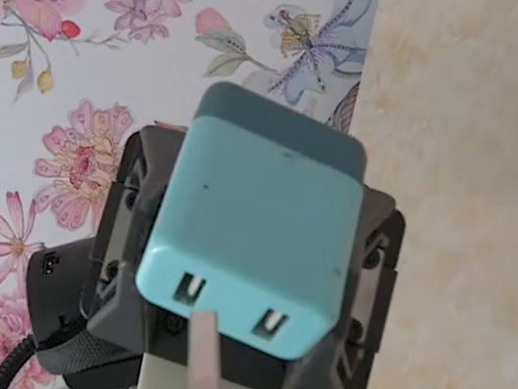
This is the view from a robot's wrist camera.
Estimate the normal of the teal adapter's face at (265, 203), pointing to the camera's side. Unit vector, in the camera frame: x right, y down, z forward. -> x=0.22, y=-0.36, z=-0.90
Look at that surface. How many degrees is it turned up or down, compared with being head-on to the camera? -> Up by 21 degrees.
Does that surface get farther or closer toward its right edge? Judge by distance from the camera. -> Farther.
